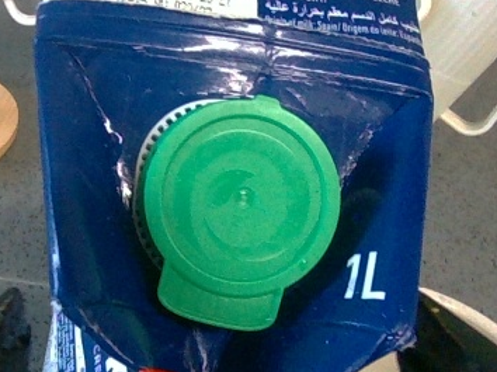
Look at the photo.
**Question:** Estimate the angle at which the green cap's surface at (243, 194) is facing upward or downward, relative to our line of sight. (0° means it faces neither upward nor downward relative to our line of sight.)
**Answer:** 5 degrees downward

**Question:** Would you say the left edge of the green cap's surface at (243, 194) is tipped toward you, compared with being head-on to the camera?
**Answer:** yes

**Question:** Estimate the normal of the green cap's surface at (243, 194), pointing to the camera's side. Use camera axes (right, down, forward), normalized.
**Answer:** [0.18, 0.07, -0.98]

